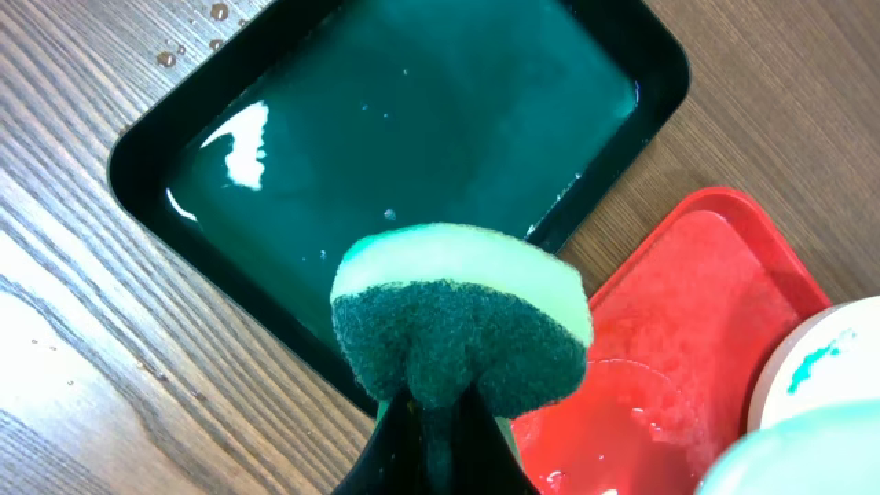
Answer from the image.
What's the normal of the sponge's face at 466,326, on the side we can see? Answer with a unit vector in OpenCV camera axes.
[-0.02, 0.58, -0.82]
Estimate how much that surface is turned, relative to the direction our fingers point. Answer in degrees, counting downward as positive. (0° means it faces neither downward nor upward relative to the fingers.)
9
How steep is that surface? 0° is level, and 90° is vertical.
39 degrees
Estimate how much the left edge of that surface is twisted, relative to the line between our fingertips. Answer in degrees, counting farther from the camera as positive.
1
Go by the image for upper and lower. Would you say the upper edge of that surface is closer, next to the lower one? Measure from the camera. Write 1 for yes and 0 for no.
1
